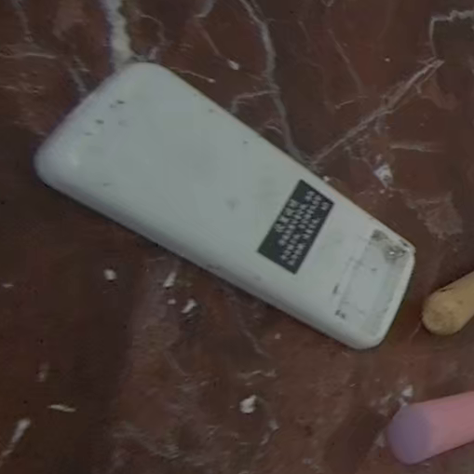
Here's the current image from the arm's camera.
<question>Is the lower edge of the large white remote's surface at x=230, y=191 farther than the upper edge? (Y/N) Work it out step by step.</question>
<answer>Normal (right, down, forward): (0.52, -0.22, -0.83)
Result: N</answer>
